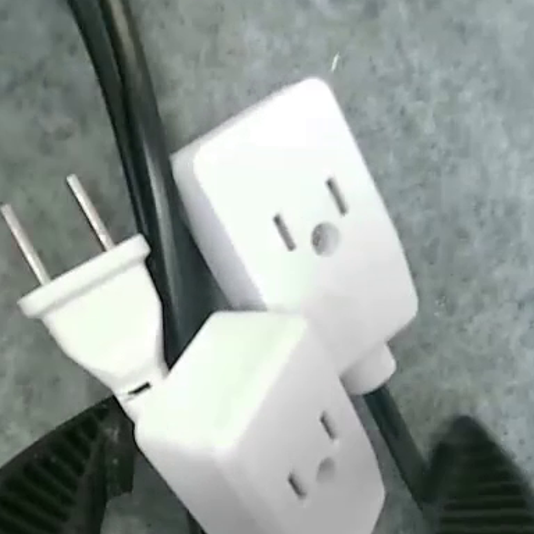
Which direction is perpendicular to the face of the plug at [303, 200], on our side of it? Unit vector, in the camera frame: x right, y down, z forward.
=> x=0.45, y=0.01, z=-0.89
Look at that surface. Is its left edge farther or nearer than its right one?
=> nearer
